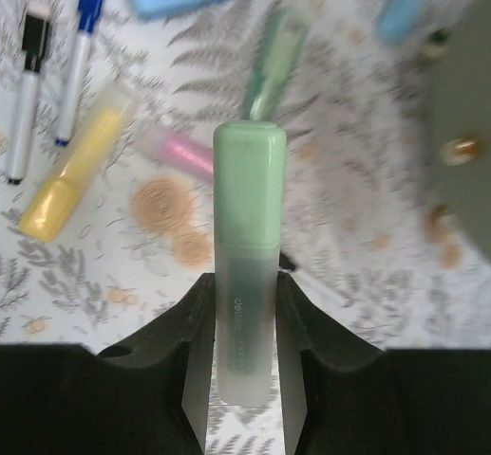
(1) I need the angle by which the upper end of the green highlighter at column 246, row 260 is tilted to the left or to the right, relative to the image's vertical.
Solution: 1 deg right
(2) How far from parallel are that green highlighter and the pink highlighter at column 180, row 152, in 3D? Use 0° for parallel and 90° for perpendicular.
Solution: 64 deg
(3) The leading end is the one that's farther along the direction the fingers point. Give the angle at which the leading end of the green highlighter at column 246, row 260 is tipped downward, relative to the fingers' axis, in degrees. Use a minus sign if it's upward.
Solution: -58
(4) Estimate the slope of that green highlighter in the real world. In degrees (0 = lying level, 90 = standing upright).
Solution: 3 deg
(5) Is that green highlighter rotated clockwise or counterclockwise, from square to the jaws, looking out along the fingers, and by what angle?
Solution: 2 deg CW
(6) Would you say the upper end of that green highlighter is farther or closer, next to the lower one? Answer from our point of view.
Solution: closer
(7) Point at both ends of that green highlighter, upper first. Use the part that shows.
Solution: column 250, row 122 and column 243, row 405
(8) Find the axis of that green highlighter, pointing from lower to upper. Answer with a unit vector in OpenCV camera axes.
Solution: x=0.02, y=-0.95, z=-0.30
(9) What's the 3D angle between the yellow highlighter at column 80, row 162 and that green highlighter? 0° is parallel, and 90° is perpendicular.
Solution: 36 deg
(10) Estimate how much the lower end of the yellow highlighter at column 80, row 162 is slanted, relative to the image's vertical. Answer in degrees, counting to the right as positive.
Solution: -33
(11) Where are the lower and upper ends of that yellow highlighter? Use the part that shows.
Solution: column 32, row 236 and column 127, row 90
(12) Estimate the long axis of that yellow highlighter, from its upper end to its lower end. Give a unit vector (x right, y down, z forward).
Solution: x=-0.54, y=0.84, z=-0.03
